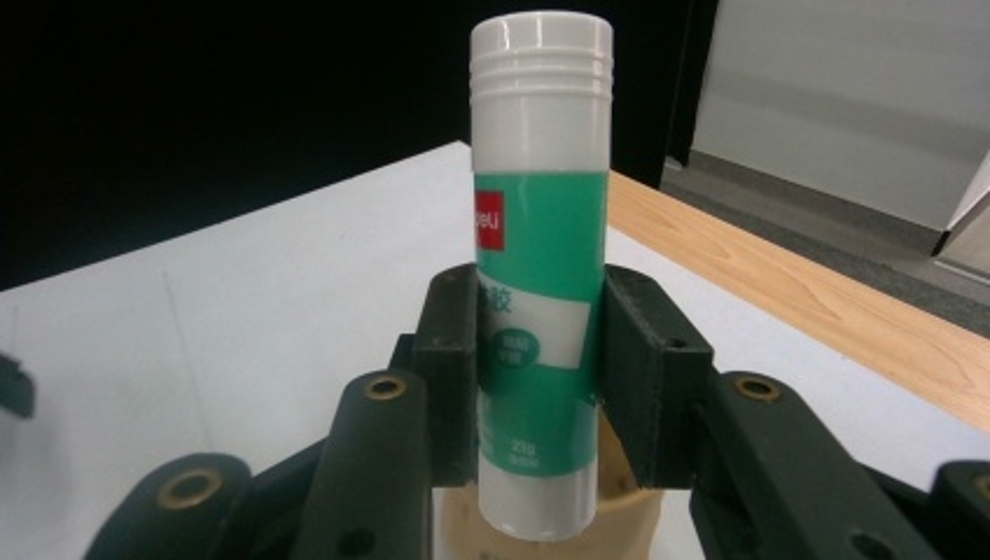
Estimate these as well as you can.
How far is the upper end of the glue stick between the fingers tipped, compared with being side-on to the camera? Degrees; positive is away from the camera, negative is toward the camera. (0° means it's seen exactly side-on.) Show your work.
Ends: upper (541, 11); lower (541, 540)
Axis, lower to upper (right, down, forward): [-0.02, -0.98, -0.17]
Result: -12
